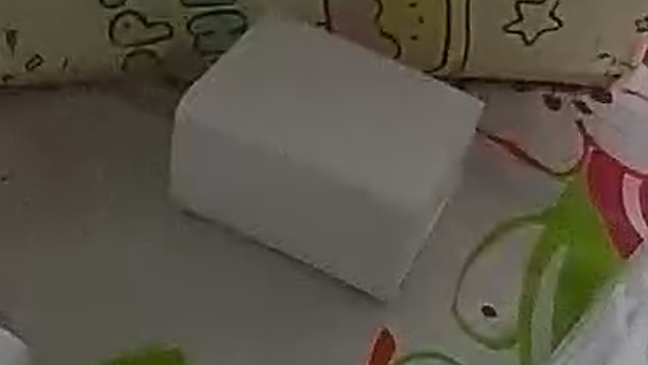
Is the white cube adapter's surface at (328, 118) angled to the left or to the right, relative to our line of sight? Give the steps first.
Normal (right, down, forward): (0.19, -0.69, -0.70)
Result: Right
